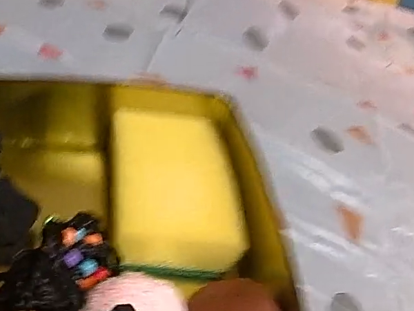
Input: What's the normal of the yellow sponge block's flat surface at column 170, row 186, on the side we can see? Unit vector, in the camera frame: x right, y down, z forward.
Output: x=0.31, y=-0.72, z=-0.62
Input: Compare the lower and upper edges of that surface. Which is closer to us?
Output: the lower edge
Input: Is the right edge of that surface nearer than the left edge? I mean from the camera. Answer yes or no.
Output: no
